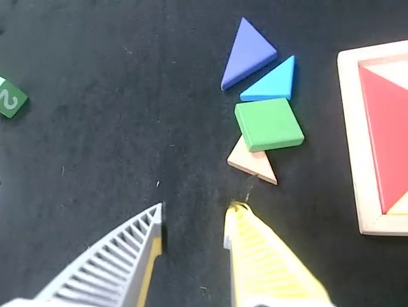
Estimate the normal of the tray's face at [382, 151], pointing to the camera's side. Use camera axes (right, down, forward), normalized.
(-0.27, -0.42, -0.87)

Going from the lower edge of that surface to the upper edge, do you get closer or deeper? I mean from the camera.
deeper

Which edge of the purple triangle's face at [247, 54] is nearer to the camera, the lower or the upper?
lower

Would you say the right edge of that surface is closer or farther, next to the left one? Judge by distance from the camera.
closer

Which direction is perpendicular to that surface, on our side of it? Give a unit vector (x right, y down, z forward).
(-0.24, -0.46, -0.85)

